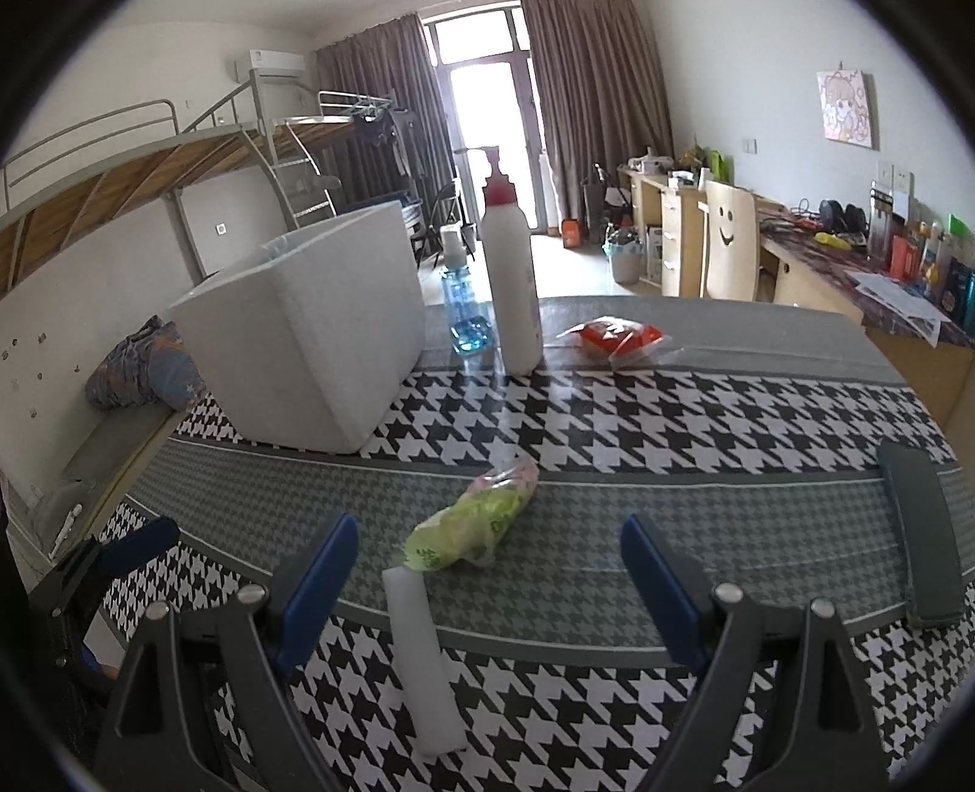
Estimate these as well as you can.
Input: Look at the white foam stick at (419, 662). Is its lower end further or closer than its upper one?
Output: Closer.
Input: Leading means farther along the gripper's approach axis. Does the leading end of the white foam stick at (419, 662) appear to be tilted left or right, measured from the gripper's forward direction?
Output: Left.
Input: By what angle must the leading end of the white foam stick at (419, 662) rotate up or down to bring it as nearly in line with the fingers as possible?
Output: Turn it down by 22 deg.
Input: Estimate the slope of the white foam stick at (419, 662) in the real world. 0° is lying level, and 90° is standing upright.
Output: 0 deg.
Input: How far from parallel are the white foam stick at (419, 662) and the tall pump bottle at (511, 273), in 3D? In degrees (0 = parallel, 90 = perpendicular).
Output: 82 deg.
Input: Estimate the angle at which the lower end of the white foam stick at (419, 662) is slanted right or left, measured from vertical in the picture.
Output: Right by 14 deg.
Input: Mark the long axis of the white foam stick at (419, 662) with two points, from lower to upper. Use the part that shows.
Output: (445, 755) and (399, 566)
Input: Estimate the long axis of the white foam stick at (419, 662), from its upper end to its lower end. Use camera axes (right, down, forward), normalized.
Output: (0.29, 0.54, -0.79)
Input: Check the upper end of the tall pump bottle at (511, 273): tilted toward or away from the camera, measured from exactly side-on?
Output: Toward the camera.
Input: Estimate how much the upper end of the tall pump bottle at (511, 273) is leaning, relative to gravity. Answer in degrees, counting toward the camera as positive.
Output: -8
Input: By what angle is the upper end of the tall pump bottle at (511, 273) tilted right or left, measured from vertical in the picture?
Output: Left by 8 deg.
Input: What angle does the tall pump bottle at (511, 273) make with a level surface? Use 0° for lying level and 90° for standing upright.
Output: 82 deg.
